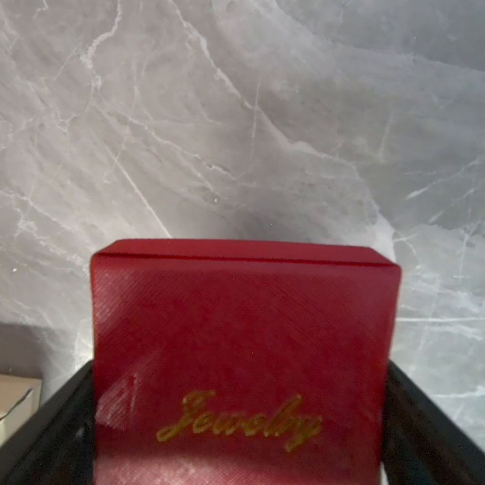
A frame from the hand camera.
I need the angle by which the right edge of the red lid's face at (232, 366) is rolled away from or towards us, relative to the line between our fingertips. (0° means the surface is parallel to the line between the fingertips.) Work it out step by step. Normal (right, down, forward): (0.01, 0.17, -0.99)
Line between the fingertips: (1.00, 0.01, 0.01)
Result: 0 degrees
